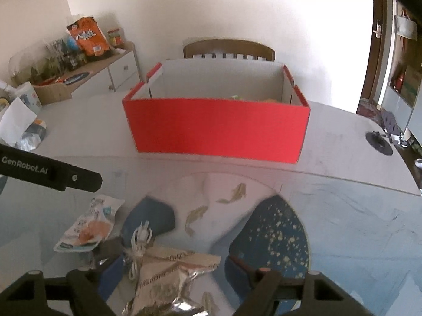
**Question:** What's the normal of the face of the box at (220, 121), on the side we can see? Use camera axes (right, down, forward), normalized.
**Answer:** x=-0.13, y=0.68, z=-0.72

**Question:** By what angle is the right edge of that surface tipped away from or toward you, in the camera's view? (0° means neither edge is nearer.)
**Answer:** 6° toward

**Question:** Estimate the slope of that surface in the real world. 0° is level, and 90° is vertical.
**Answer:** 87°

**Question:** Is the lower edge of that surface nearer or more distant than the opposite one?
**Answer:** more distant

